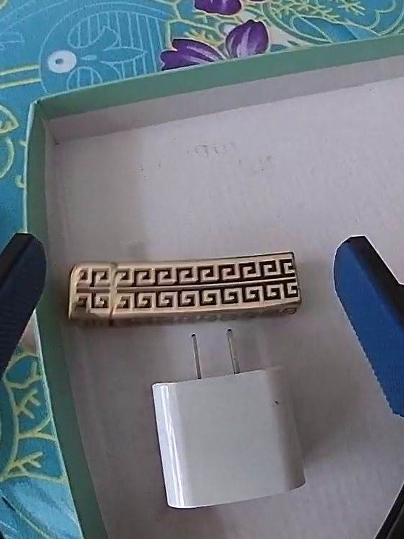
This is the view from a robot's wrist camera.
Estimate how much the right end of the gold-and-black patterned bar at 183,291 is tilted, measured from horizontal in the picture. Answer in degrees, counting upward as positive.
3

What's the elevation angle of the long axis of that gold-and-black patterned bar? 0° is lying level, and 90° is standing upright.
1°

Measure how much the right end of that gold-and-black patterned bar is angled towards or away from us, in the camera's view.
away by 1°

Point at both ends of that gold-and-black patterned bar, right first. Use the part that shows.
300,280 and 67,293

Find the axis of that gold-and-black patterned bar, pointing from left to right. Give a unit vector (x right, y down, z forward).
[1.00, -0.06, 0.06]

